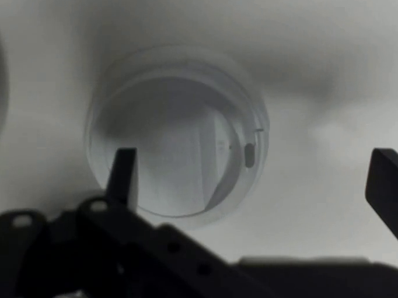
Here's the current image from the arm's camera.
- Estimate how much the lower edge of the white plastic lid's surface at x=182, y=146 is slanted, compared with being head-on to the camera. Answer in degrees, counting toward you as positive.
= -28
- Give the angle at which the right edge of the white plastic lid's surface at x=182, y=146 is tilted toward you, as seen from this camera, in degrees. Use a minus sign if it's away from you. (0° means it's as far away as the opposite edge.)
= 4
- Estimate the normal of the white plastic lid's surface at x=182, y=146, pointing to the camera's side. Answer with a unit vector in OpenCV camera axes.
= [-0.03, 0.48, -0.88]
